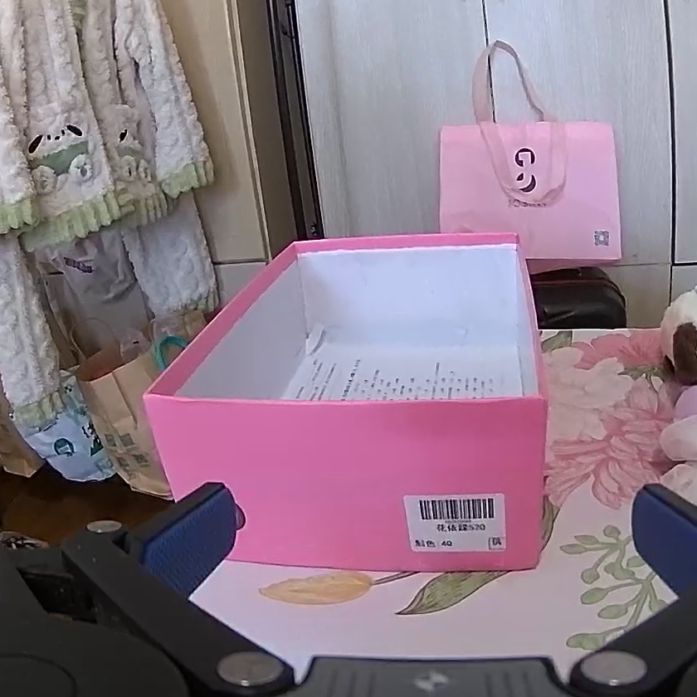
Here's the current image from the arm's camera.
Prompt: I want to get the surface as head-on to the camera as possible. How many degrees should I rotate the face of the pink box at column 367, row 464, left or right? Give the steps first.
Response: Normal (right, down, forward): (-0.21, 0.43, -0.88)
Result: turn it 13° right

